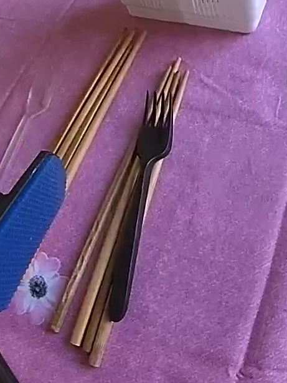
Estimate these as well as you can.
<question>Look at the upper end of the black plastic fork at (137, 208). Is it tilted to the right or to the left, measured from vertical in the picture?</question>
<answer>To the right</answer>
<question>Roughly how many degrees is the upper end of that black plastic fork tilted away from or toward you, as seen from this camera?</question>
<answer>Away from me by 15°</answer>
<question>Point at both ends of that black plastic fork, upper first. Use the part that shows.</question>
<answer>(164, 94) and (113, 321)</answer>
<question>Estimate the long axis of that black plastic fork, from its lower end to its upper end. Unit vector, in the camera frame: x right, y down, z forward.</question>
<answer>(0.22, -0.94, 0.28)</answer>
